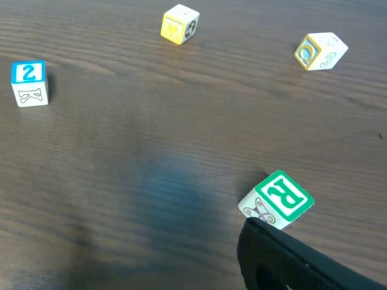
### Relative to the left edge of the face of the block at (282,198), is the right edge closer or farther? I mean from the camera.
Farther

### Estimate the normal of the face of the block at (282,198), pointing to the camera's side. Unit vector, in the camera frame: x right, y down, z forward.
(0.23, -0.56, -0.80)

